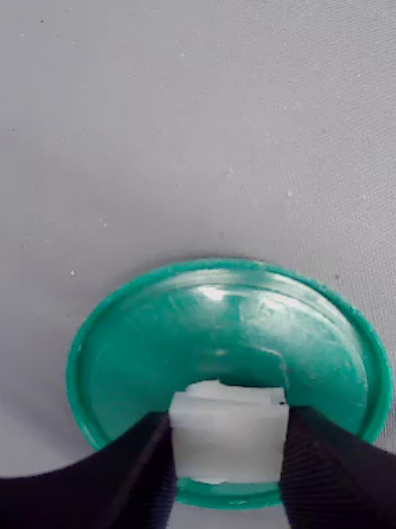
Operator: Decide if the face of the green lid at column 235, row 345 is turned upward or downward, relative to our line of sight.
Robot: Downward
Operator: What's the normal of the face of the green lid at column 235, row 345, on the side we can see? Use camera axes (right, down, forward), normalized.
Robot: (-0.15, 0.17, -0.97)
